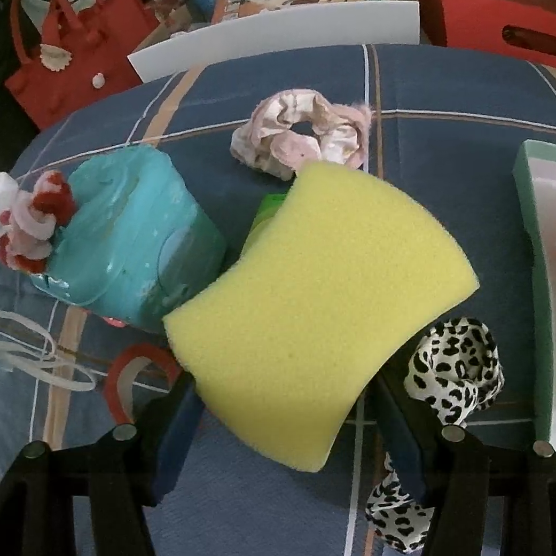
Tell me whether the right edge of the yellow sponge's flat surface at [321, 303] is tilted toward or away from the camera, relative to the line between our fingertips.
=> Toward.
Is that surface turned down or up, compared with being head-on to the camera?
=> Up.
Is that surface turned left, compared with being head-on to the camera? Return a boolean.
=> True
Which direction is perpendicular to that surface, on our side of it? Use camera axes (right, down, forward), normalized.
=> [-0.28, -0.29, -0.91]
